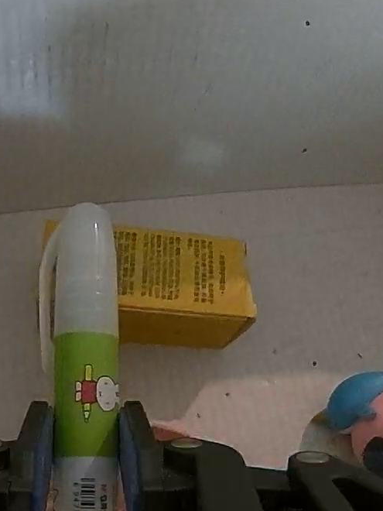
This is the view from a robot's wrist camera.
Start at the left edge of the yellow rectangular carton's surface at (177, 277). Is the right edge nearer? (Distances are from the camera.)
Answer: No.
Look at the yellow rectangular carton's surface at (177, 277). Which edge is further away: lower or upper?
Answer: Upper.
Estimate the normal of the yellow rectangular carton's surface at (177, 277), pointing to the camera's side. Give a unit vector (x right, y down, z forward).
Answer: x=0.23, y=-0.43, z=-0.87
